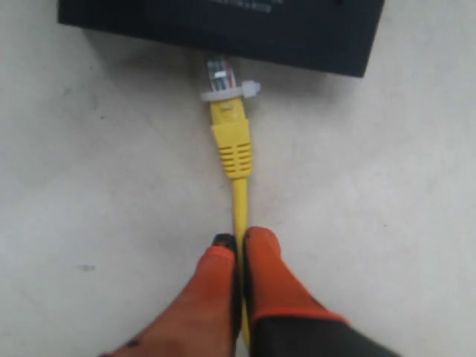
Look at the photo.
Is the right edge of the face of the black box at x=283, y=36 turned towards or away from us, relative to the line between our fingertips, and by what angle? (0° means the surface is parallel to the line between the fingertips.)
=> away by 8°
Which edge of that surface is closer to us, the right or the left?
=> left
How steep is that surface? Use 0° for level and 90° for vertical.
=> 2°
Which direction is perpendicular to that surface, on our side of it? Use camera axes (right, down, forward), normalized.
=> x=0.16, y=0.34, z=-0.93
